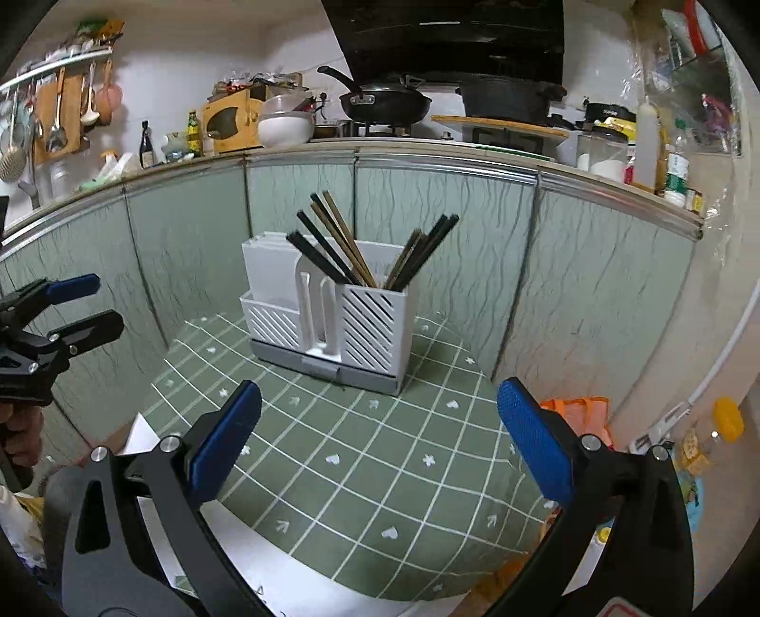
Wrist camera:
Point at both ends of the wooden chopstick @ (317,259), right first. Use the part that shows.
(346,286) and (289,232)

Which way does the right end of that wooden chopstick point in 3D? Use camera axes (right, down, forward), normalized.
[0.51, 0.49, 0.71]

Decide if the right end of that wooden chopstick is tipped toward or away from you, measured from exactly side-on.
away

